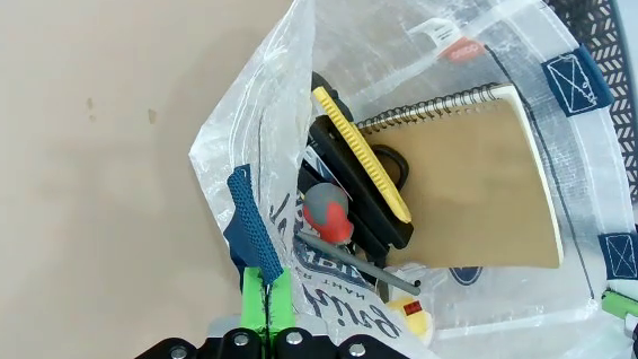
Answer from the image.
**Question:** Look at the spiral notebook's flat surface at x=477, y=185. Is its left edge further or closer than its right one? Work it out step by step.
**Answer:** Normal (right, down, forward): x=-0.65, y=0.51, z=-0.57
Result: Further

